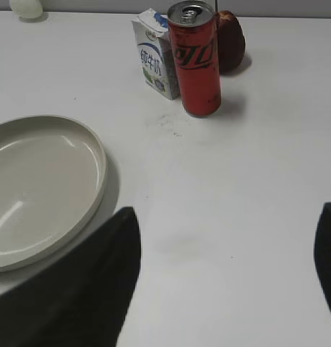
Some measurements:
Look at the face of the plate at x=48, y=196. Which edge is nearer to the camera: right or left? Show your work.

Normal (right, down, forward): (-0.21, -0.58, -0.79)
Result: the right edge

